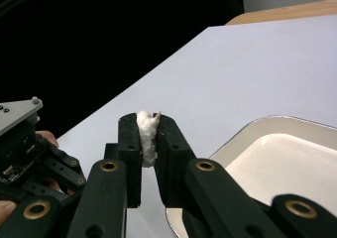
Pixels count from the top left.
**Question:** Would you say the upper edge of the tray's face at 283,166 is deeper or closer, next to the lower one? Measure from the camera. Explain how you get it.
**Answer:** Normal (right, down, forward): [-0.42, -0.73, -0.54]
Result: deeper

